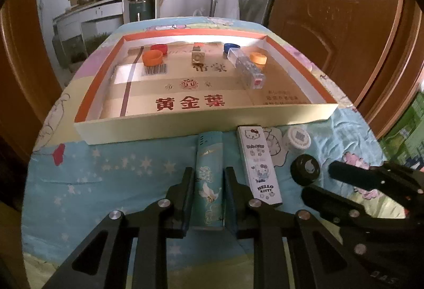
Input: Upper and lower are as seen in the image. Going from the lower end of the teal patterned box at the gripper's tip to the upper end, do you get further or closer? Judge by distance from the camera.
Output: further
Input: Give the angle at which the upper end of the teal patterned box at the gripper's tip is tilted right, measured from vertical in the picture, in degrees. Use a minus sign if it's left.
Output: 3
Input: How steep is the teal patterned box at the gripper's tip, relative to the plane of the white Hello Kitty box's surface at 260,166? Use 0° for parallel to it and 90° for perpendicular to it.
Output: 7 degrees
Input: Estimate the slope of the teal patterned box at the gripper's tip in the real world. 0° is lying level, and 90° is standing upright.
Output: 6 degrees
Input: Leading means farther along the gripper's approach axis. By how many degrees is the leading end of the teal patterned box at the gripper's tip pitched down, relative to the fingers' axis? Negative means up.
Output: -42
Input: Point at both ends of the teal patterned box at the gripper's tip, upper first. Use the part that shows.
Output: 211,131 and 207,230
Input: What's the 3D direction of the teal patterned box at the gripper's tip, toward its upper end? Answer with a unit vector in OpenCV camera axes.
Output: [0.04, -0.89, 0.46]
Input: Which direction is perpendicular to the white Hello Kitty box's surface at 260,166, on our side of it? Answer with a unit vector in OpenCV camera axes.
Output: [0.09, -0.55, -0.83]
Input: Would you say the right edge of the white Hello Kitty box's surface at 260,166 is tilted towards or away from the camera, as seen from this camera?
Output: away
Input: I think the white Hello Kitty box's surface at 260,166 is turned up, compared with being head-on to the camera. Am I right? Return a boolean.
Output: true
